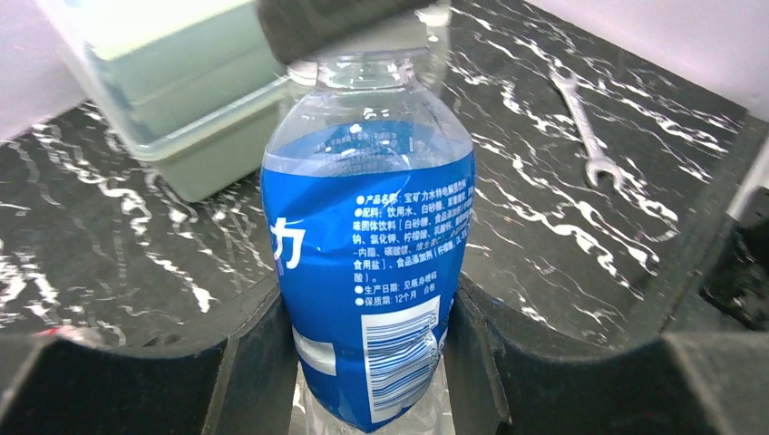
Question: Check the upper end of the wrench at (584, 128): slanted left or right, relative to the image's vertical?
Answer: left

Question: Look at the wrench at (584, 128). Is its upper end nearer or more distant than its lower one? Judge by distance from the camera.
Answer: more distant

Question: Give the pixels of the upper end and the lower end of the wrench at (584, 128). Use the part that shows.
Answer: (557, 63) and (611, 193)

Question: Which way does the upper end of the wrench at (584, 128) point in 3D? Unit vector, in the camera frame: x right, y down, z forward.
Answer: [-0.04, -0.85, 0.52]

